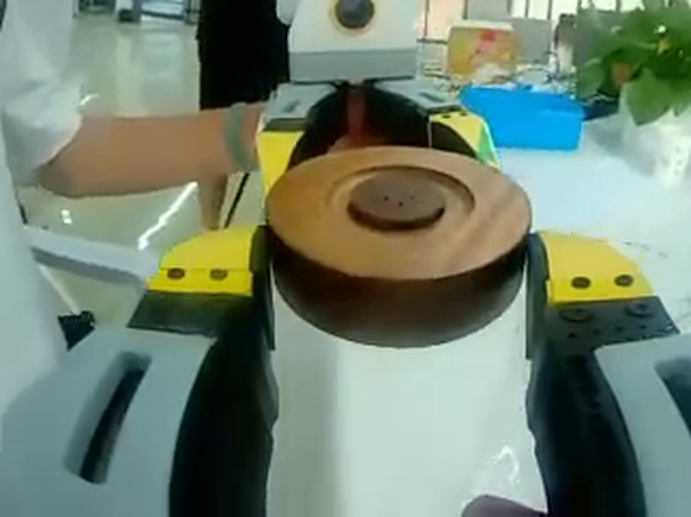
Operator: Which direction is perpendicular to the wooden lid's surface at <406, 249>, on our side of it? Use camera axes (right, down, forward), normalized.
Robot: (-0.05, -0.72, -0.69)
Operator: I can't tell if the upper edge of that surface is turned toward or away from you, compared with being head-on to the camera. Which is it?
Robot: Away from me
